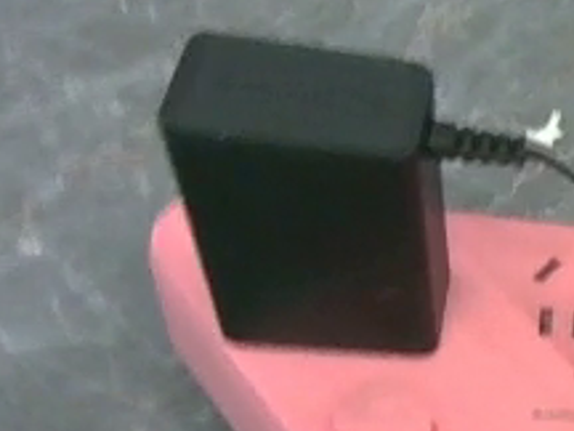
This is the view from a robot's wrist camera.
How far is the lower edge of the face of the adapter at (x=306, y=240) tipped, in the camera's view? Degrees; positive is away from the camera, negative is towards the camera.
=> 44
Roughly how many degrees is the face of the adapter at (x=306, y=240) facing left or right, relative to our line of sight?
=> left by 14°
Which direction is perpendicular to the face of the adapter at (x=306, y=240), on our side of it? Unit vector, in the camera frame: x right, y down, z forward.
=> x=-0.18, y=0.67, z=-0.72
